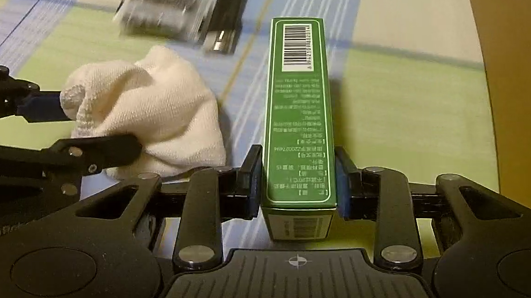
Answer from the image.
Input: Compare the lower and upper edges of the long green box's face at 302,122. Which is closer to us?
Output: lower
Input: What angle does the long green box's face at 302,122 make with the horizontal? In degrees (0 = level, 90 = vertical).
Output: 2°
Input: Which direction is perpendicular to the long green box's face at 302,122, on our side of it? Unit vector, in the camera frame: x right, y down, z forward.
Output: x=-0.12, y=-0.46, z=-0.88
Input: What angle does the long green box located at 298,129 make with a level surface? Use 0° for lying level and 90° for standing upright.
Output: 1°
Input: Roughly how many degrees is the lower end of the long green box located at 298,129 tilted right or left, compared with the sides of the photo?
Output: 0°
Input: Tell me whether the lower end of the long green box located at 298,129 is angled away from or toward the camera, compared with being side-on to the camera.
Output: toward
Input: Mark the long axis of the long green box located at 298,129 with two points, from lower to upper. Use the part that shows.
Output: 298,240 and 298,17
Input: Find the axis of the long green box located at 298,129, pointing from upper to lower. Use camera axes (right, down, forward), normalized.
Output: x=-0.05, y=0.89, z=-0.45
